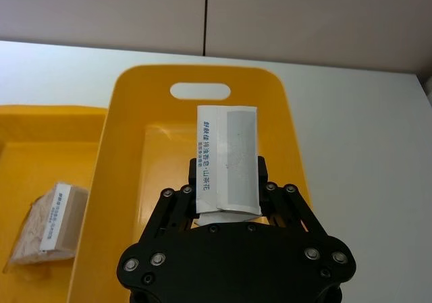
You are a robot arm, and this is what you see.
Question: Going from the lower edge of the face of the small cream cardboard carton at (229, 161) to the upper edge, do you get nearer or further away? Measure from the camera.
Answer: further away

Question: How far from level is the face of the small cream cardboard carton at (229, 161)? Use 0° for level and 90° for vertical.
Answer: 16°

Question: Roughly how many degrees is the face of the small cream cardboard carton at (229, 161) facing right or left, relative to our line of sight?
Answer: left by 2°

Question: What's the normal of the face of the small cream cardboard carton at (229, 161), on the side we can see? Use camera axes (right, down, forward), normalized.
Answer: (-0.08, -0.27, -0.96)

